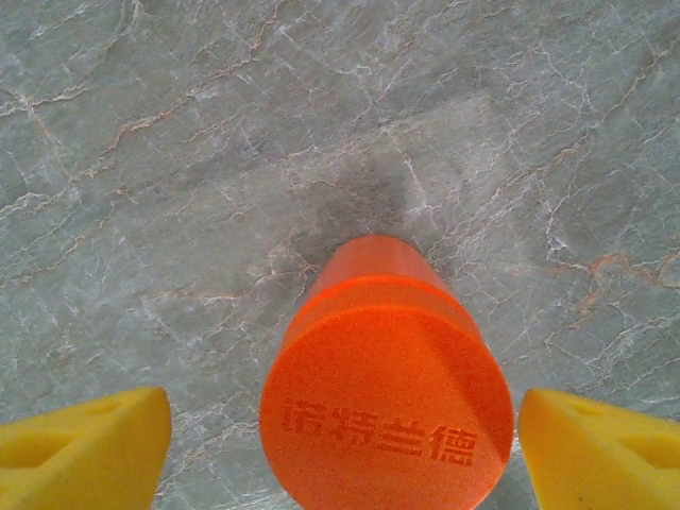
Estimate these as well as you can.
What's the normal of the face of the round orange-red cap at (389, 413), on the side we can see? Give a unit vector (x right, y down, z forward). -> x=-0.08, y=0.14, z=-0.99
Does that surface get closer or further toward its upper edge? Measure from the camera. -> closer
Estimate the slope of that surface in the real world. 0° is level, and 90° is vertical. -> 0°
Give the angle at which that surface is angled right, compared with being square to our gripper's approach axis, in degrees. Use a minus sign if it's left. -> -4
